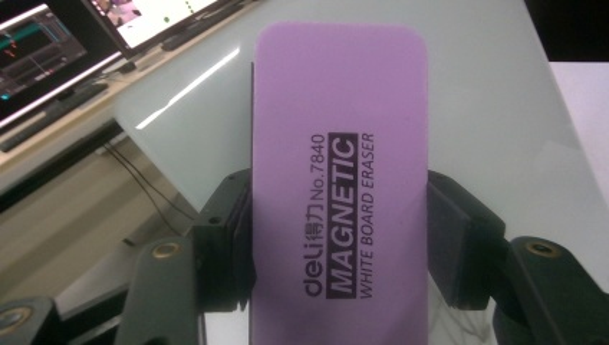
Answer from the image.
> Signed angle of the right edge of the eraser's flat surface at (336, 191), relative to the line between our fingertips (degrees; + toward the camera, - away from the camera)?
-3
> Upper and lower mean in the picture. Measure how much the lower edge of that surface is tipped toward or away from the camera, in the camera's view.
Away from the camera by 4 deg
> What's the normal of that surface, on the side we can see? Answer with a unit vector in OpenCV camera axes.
x=0.05, y=0.01, z=-1.00
